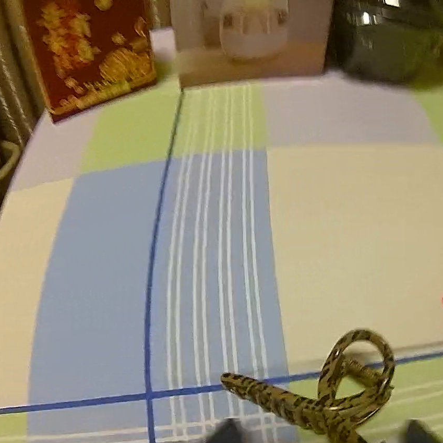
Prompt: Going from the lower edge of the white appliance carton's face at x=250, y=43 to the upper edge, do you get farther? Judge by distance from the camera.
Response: no

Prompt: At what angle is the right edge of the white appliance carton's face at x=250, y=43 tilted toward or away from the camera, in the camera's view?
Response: away from the camera by 7°

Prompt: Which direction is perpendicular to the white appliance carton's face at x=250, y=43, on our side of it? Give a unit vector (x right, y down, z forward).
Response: [0.11, 0.74, -0.67]

